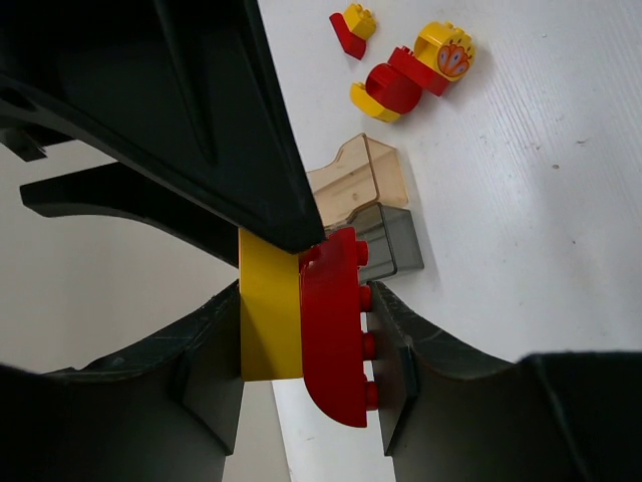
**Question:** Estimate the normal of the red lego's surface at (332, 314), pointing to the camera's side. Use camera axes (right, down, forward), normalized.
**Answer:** (-0.01, -0.26, -0.97)

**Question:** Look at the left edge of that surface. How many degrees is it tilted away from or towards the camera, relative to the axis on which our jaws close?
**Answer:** 0 degrees

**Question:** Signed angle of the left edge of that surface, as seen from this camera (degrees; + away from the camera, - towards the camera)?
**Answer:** -1

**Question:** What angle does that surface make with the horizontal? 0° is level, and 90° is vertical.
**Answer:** 46 degrees

